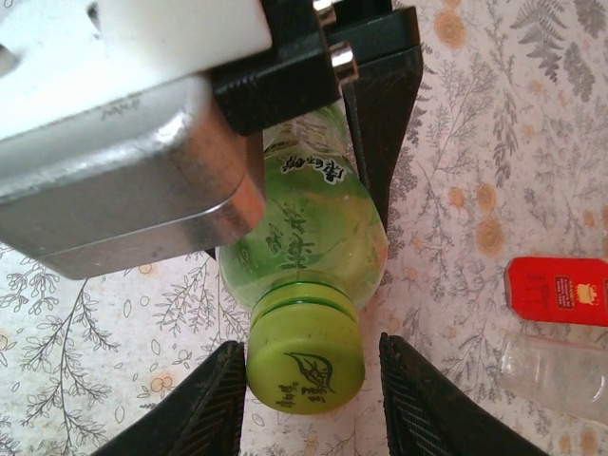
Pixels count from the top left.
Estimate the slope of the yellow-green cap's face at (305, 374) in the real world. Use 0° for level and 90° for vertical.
37 degrees
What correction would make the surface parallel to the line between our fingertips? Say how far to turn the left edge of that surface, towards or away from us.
turn it towards us by 2 degrees
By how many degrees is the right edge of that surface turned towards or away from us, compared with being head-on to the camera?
towards by 3 degrees
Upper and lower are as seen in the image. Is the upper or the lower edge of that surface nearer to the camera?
upper
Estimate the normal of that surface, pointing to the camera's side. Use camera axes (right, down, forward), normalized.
[-0.04, 0.37, -0.93]
